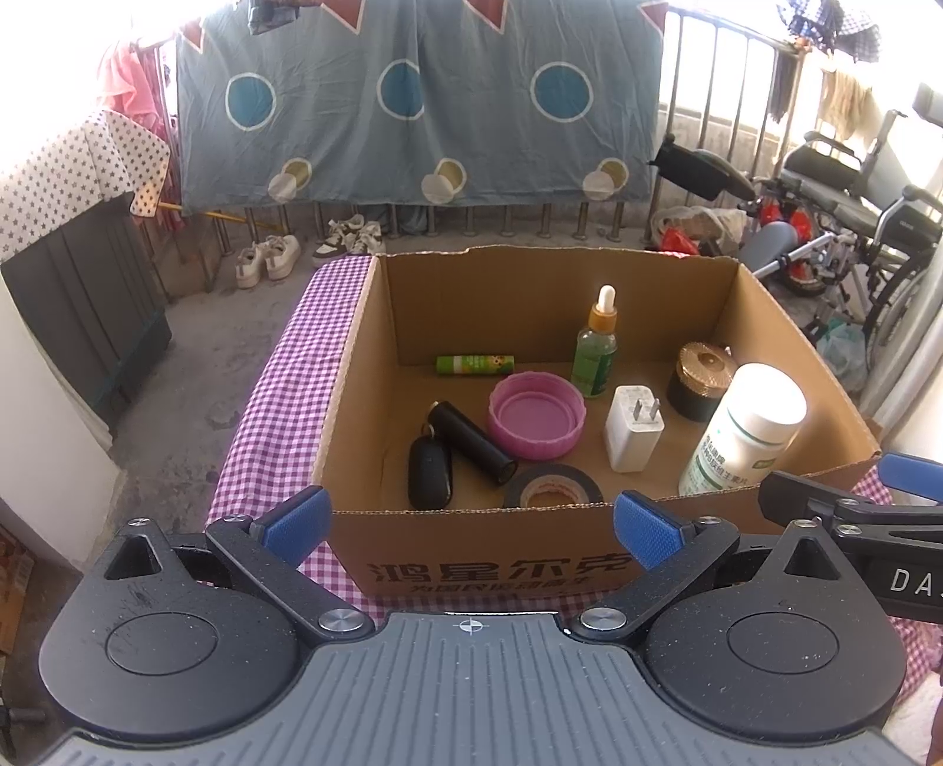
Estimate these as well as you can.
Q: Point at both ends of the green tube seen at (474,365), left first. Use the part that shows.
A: (434,365) and (514,365)
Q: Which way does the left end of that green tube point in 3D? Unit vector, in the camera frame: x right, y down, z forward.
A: x=-1.00, y=-0.01, z=0.03
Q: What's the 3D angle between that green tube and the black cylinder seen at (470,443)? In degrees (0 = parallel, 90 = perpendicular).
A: 44 deg.
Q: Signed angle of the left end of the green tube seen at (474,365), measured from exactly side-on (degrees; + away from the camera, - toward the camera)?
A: 1
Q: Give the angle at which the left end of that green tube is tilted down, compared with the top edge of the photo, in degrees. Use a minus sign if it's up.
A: 0
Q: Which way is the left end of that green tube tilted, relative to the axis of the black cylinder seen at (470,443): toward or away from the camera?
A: Toward the camera.
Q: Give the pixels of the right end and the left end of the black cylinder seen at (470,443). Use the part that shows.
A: (511,478) and (429,407)
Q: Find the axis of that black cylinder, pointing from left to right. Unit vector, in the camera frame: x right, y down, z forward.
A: x=0.71, y=0.56, z=-0.43
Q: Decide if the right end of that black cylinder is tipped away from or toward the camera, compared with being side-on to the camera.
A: Toward the camera.
